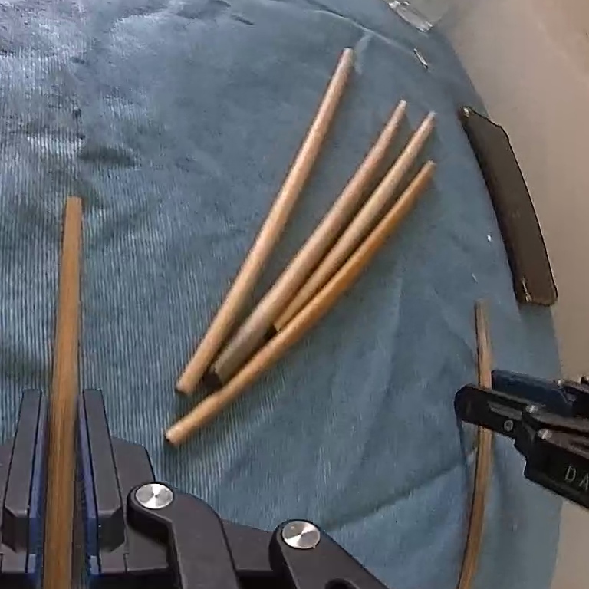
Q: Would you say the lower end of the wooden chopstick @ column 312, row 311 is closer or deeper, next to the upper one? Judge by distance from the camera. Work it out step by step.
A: Ends: lower column 170, row 443; upper column 435, row 164
Axis, upper to lower (right, down, forward): x=-0.55, y=0.51, z=-0.66
Result: closer
